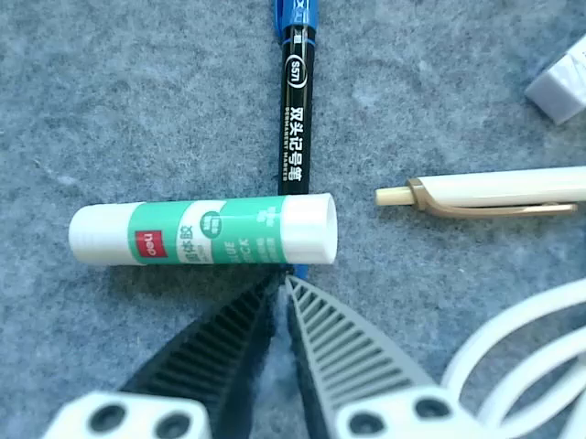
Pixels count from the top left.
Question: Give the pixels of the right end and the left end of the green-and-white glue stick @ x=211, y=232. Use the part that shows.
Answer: x=337, y=229 and x=69, y=236

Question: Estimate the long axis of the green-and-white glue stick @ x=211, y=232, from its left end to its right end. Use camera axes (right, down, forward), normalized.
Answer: [0.98, -0.03, -0.20]

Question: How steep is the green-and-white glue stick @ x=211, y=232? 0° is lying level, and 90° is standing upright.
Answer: 6 deg.

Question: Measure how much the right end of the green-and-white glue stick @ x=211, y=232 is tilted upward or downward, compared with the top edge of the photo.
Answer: Up by 1 deg.

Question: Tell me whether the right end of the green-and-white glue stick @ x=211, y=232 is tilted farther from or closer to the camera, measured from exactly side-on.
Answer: Closer.

